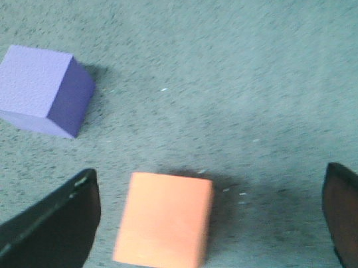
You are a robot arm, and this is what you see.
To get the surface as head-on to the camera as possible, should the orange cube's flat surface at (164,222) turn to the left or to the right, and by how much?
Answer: Turn it 9 degrees to the right
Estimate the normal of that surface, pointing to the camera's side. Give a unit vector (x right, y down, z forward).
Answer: [-0.12, -0.31, -0.94]
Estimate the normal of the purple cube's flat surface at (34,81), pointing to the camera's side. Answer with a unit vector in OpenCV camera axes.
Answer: [-0.13, -0.29, -0.95]
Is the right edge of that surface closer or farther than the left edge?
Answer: Closer
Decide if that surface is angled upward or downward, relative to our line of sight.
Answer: Upward
